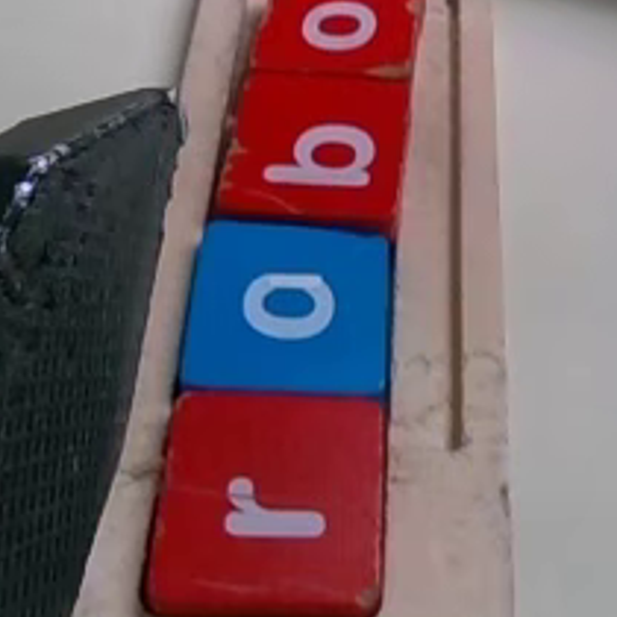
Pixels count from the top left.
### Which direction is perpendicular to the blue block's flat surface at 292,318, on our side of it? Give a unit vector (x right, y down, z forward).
[0.06, -0.53, -0.84]

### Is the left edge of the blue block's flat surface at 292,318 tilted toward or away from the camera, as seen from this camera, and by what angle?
Toward by 3°

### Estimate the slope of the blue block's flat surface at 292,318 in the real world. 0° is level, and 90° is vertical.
1°

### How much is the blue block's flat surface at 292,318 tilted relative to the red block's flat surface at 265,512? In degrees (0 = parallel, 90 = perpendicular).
2°

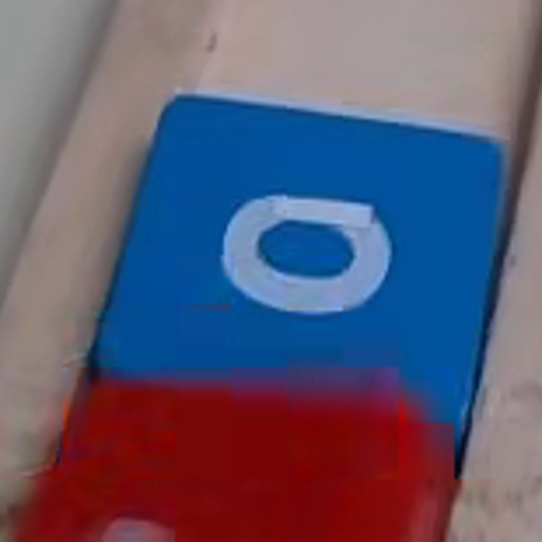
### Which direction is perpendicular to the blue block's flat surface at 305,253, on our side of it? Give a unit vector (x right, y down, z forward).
[0.01, -0.64, -0.77]

